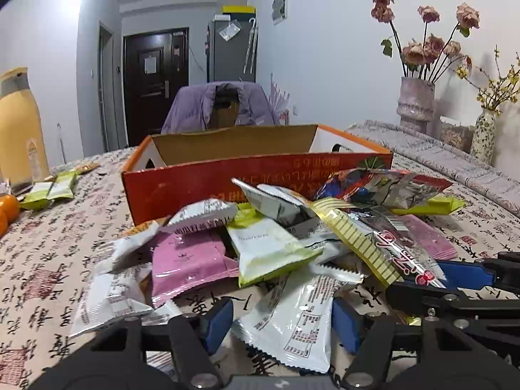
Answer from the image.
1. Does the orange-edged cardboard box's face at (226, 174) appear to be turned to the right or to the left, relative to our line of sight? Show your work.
Normal (right, down, forward): [0.26, 0.42, -0.87]
Result: Right.
